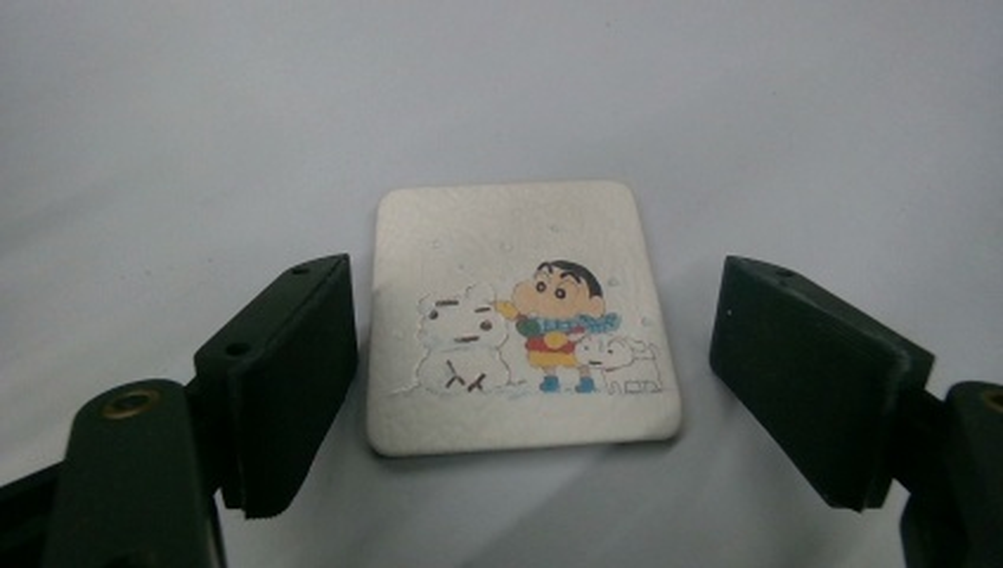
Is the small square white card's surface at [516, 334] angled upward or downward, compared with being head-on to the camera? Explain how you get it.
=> Normal (right, down, forward): (0.02, -0.45, -0.89)
Result: up
